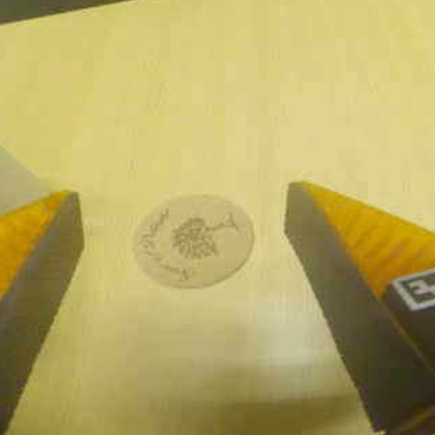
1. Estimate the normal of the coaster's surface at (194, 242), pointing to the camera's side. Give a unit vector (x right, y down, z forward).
x=-0.22, y=-0.37, z=-0.90
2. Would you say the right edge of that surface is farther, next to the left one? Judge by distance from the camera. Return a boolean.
False
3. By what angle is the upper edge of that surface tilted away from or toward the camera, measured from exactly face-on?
19 degrees away.
